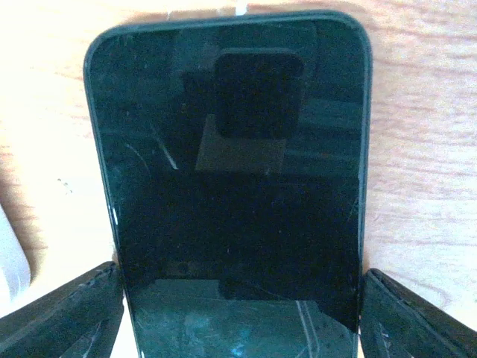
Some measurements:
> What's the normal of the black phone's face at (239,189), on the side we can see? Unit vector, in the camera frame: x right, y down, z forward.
x=-0.02, y=0.28, z=-0.96
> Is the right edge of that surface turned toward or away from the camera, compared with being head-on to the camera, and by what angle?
1° toward
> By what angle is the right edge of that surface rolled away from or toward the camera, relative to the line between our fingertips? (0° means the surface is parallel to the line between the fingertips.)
0°
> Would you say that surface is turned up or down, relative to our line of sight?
down
